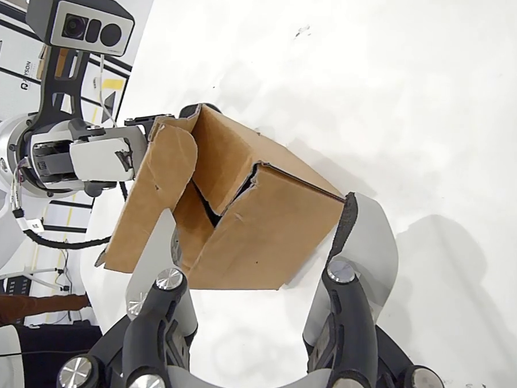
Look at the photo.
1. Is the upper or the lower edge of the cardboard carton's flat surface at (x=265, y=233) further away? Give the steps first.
Normal (right, down, forward): [0.35, 0.57, -0.75]
Result: the lower edge
